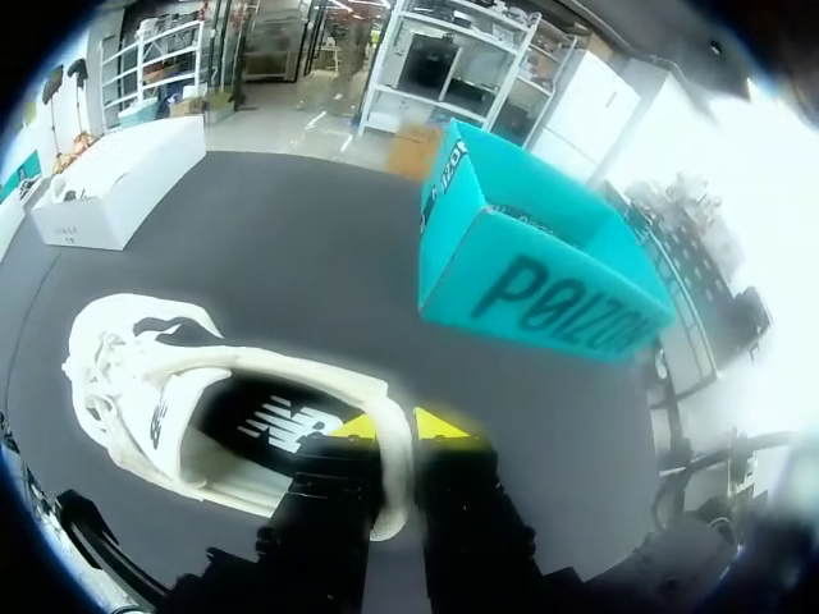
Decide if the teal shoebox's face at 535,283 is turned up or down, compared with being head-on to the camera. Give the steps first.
Normal (right, down, forward): [-0.07, 0.79, -0.60]
Result: down
